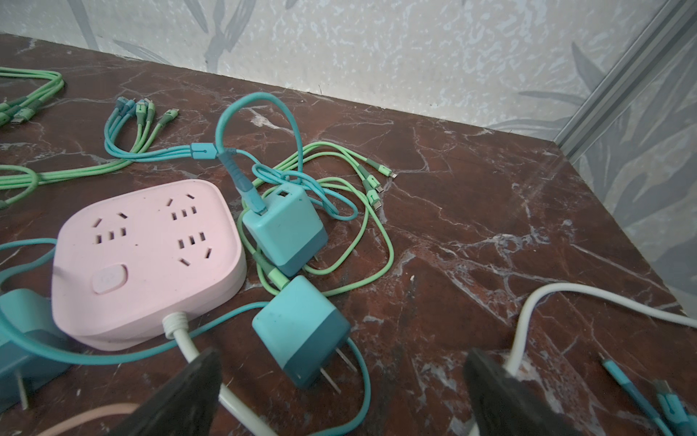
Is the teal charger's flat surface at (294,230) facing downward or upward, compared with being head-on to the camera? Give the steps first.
Normal (right, down, forward): (0.65, 0.20, -0.73)
Result: Downward

